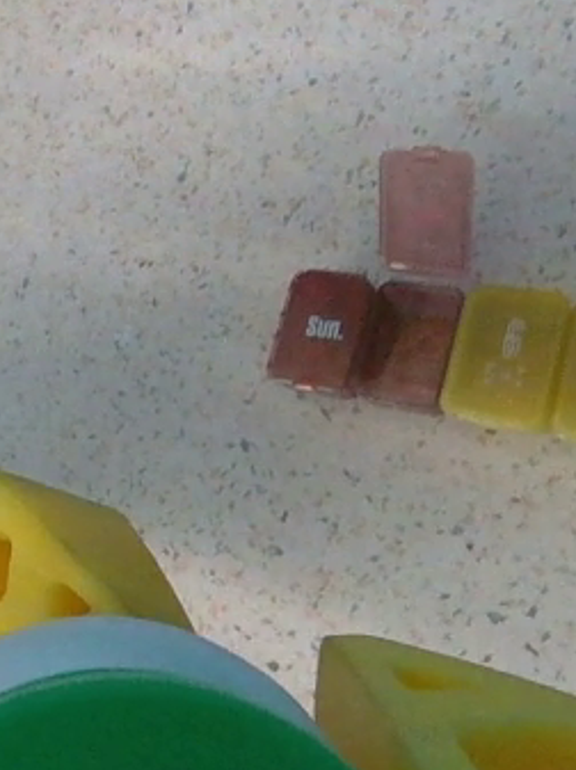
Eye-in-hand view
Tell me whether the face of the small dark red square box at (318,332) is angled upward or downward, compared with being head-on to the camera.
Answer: Upward
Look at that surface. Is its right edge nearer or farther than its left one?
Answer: Nearer
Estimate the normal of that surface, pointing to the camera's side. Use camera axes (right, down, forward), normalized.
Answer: (-0.39, -0.22, -0.90)
